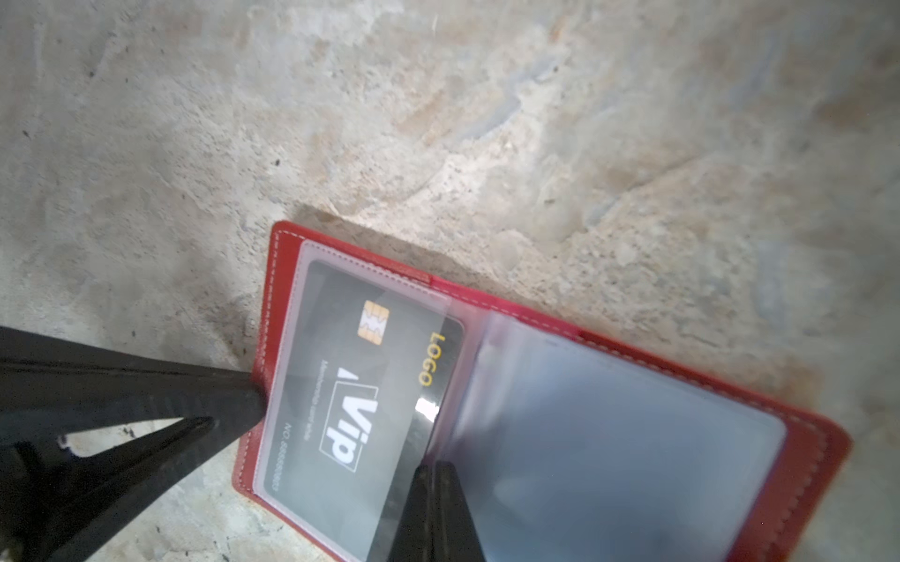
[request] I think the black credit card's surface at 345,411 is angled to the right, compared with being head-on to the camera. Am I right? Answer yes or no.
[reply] No
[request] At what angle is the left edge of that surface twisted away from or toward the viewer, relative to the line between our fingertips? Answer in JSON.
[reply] {"direction": "away", "degrees": 20}
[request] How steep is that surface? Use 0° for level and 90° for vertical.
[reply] 2°
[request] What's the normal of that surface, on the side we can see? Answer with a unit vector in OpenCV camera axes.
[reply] (-0.29, 0.02, -0.96)
